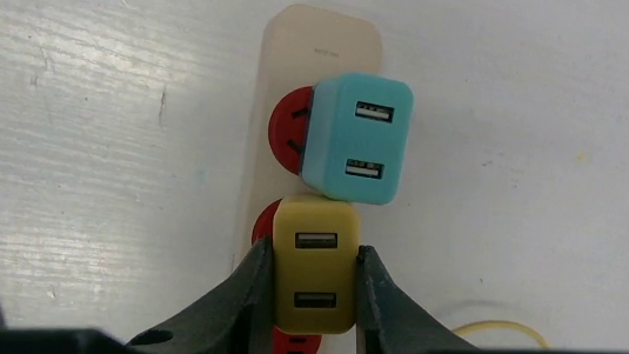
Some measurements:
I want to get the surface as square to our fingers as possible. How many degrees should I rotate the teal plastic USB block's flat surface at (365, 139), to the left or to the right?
turn it left by 15°
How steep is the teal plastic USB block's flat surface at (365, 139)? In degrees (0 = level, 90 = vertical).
4°
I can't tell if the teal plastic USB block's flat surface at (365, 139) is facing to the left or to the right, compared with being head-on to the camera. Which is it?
right
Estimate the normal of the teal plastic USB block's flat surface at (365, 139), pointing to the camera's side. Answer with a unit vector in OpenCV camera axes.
(0.14, 0.12, -0.98)
